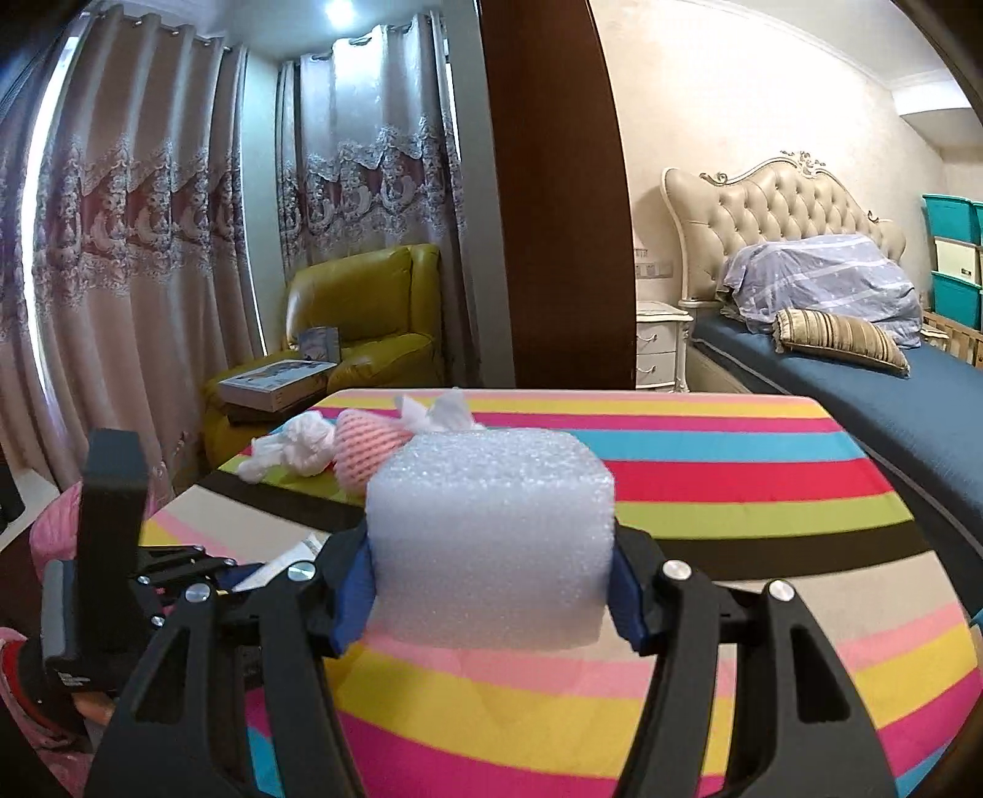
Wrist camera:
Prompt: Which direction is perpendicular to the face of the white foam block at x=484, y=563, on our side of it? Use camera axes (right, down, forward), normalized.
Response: [-0.03, 0.01, -1.00]

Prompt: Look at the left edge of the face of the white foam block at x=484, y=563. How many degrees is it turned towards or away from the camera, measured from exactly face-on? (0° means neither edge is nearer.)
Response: 3 deg away.

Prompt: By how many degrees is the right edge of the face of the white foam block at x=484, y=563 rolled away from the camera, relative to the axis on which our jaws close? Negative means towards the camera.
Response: -2

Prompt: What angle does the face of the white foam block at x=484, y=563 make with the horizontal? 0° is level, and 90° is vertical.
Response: 68 deg.

